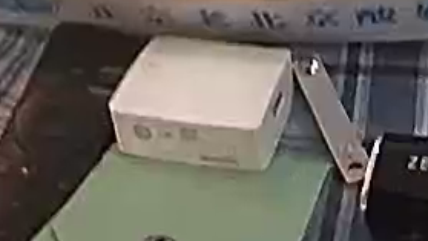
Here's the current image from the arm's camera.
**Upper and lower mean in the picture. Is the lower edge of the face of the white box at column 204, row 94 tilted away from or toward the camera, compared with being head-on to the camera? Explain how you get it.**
Normal (right, down, forward): x=-0.12, y=-0.74, z=-0.66
Result: Toward.

